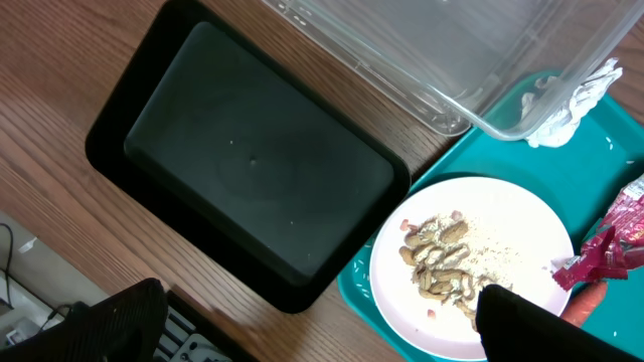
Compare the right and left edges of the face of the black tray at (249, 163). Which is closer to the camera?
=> the right edge
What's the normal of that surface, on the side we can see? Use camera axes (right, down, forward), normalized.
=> x=-0.10, y=0.15, z=-0.98
